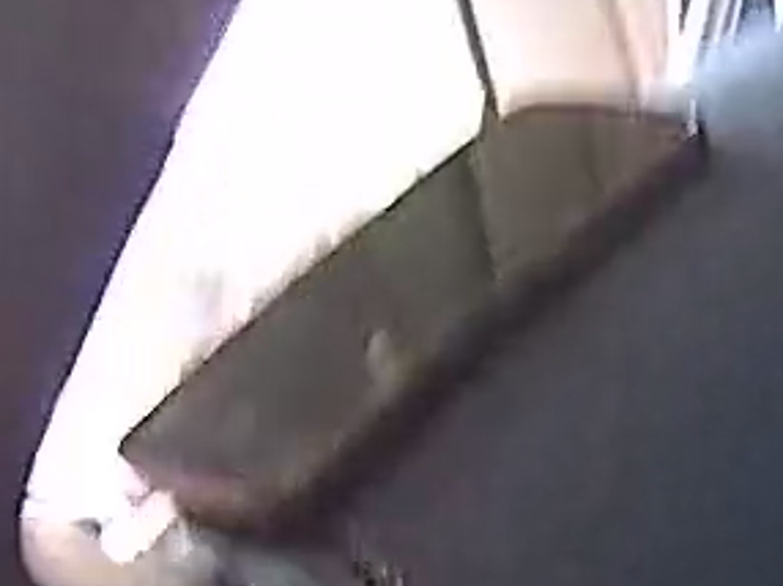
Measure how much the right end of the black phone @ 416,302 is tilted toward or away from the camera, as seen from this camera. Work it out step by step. Ends: right 675,88; left 174,532
Axis, left to right (right, down, forward): x=0.68, y=-0.52, z=0.51
Result: Away by 32°
